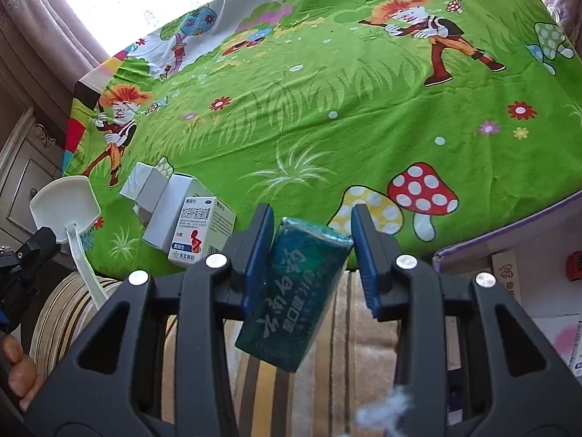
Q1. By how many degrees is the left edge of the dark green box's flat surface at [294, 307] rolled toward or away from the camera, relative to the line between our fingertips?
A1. 0°

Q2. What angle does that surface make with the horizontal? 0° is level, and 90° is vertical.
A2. 32°

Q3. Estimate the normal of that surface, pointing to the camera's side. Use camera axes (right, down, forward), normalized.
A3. x=-0.07, y=0.06, z=-1.00

